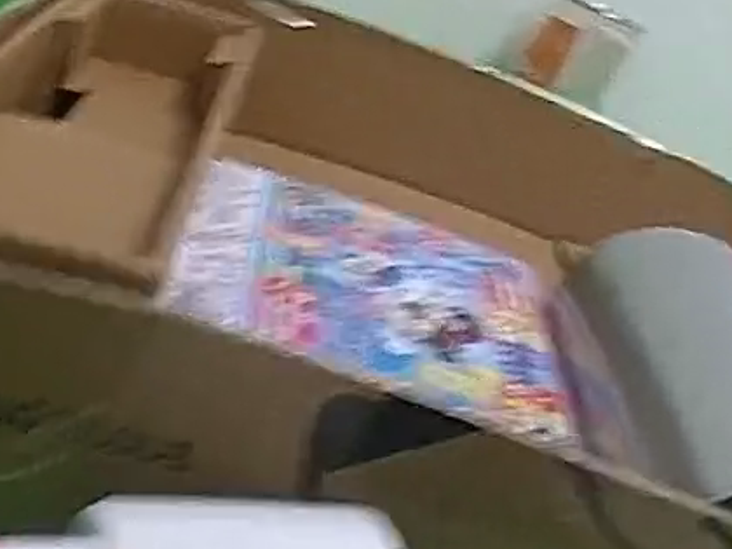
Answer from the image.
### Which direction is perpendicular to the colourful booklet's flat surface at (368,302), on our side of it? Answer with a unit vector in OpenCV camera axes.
x=0.39, y=-0.84, z=-0.39

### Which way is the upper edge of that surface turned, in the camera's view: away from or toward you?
away

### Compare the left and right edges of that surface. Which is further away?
right

